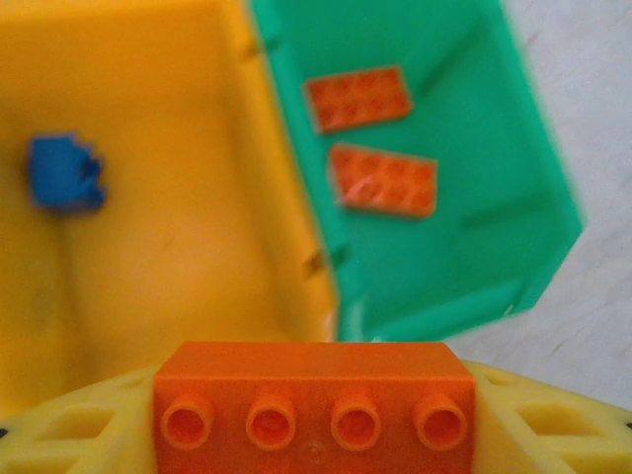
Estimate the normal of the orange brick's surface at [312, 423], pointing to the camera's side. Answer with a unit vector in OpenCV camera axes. (0.03, 0.10, -1.00)
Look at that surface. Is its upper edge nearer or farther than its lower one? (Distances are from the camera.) nearer
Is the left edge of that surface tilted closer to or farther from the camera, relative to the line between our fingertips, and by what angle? closer by 1°
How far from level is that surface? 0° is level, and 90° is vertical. 18°
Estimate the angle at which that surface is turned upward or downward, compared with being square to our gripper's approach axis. up by 20°
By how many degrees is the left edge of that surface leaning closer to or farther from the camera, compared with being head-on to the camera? closer by 1°
